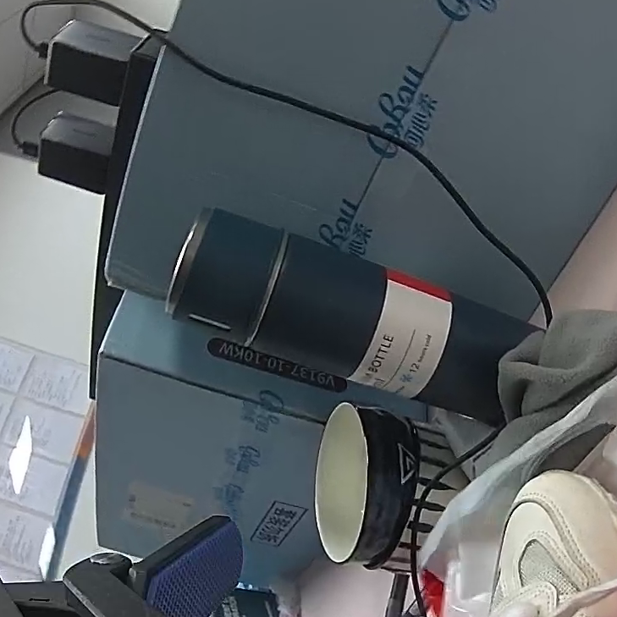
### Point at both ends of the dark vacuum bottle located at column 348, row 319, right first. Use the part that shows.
column 517, row 383 and column 179, row 257

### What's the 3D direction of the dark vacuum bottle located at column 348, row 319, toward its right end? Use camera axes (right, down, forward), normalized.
x=0.93, y=0.34, z=0.14

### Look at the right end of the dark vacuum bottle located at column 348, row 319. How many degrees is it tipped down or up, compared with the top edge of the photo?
Down by 20°

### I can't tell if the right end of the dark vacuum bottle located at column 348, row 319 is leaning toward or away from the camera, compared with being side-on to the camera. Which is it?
Away from the camera

